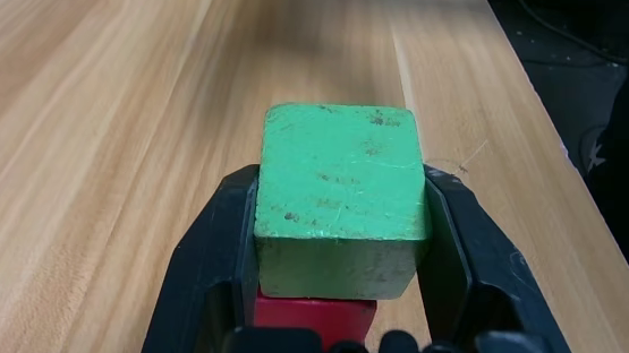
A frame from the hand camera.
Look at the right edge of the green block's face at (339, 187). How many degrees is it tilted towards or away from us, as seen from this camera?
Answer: 7 degrees away from us
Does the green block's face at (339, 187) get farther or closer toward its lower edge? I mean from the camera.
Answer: closer
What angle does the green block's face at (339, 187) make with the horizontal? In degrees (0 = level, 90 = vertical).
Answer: 8 degrees
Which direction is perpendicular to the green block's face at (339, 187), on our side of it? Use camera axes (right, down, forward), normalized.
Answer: x=0.06, y=-0.59, z=-0.80
